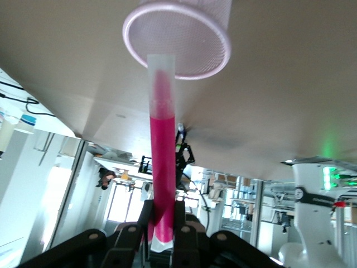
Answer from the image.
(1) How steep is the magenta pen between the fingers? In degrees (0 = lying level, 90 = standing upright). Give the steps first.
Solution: Ends: upper (161, 54); lower (165, 245)
Axis, lower to upper (right, down, forward): x=0.00, y=-0.96, z=-0.28
Up: x=-0.18, y=0.94, z=-0.28
Result: 55°.
